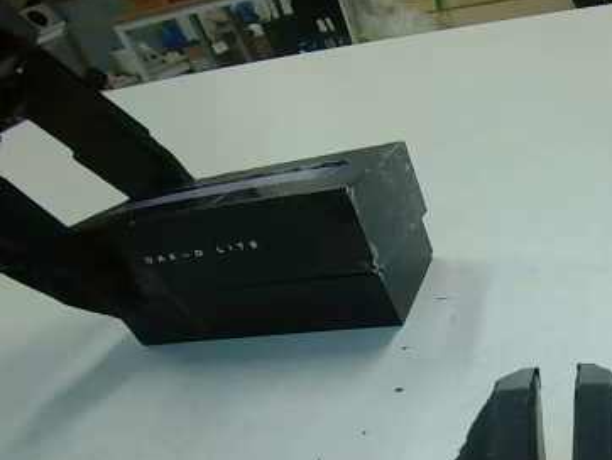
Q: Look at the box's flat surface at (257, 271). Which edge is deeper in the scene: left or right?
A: left
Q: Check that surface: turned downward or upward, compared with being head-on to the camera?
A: down
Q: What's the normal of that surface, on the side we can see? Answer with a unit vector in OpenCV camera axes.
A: (-0.45, 0.39, -0.81)
